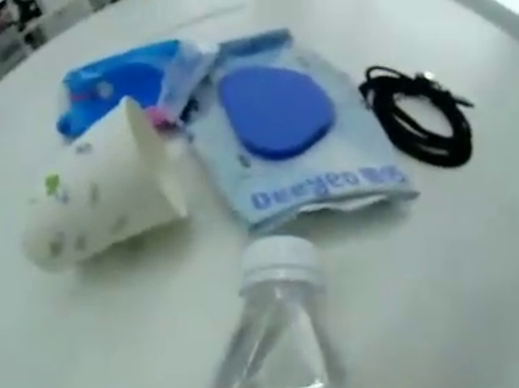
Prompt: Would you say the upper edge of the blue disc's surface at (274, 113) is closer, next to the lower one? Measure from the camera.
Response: no

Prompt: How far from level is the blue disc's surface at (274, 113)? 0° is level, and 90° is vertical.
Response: 3°

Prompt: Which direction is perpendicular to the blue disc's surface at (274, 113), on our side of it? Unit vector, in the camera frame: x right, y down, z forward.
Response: (-0.05, -0.55, -0.83)

